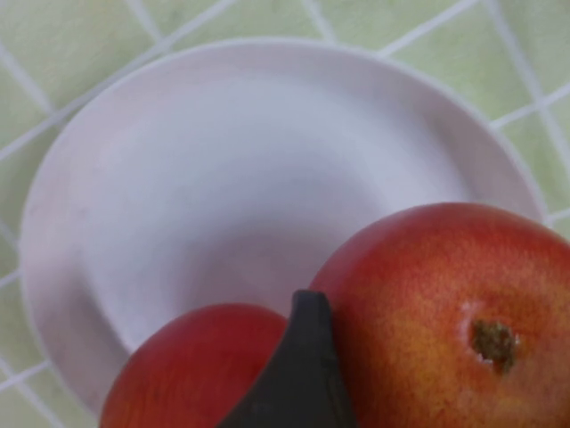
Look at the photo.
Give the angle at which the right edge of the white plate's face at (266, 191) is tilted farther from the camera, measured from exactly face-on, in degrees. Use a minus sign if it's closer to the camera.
-6
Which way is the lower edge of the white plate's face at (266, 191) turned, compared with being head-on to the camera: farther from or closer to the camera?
Farther
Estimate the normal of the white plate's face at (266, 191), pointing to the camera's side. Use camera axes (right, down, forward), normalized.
x=-0.06, y=0.37, z=-0.93
